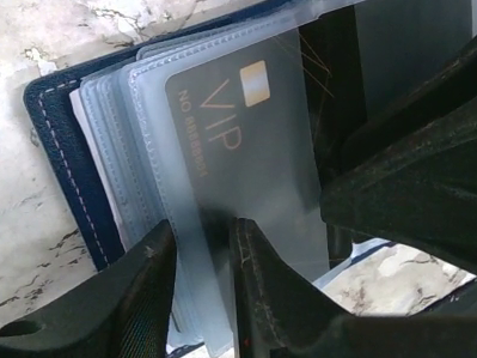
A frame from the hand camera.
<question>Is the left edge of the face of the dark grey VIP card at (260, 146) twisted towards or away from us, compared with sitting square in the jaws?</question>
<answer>Towards us.</answer>
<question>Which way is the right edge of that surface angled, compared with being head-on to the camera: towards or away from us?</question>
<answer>Away from us.</answer>
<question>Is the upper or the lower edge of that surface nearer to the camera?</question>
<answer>The upper edge.</answer>
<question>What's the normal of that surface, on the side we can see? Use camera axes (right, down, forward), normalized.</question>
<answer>(0.46, 0.27, -0.85)</answer>
